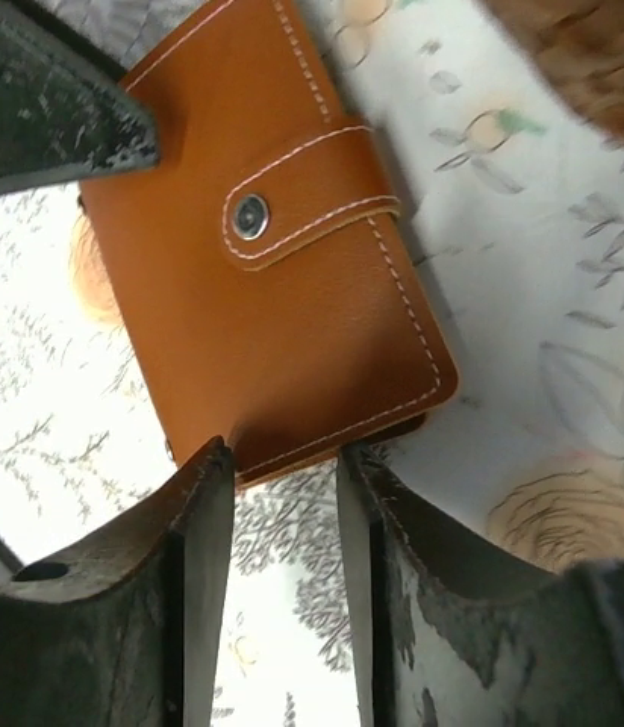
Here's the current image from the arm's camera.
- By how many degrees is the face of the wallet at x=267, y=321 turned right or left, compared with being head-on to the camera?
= 33 degrees left
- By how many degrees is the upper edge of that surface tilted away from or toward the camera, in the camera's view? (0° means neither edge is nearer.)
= 1 degree toward
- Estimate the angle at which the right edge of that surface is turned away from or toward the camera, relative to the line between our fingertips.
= 31 degrees toward
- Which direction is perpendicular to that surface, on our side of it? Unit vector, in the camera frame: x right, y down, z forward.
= (-0.49, 0.06, -0.87)
